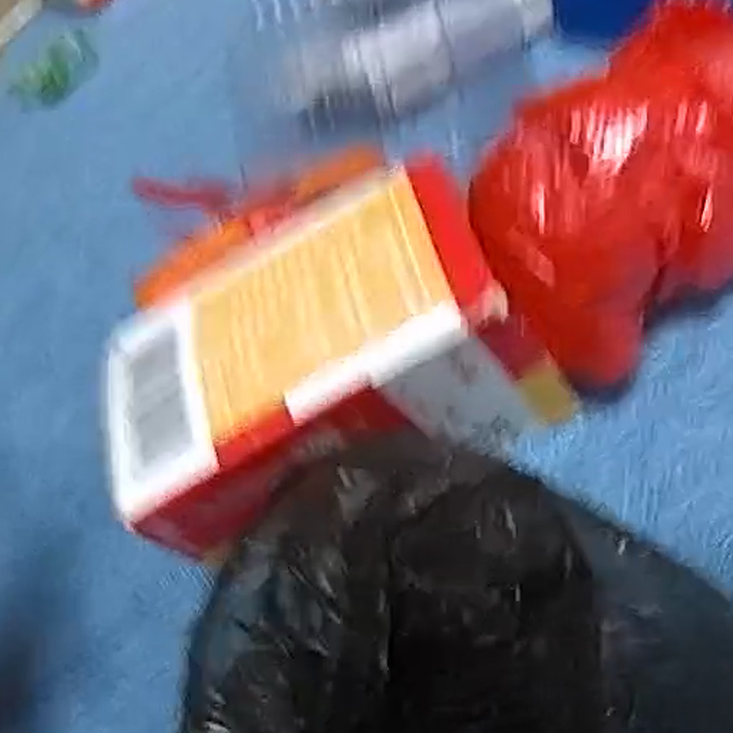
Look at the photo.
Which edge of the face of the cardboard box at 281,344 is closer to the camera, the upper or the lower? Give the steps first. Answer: Normal (right, down, forward): [-0.46, -0.50, -0.74]
Result: The lower edge
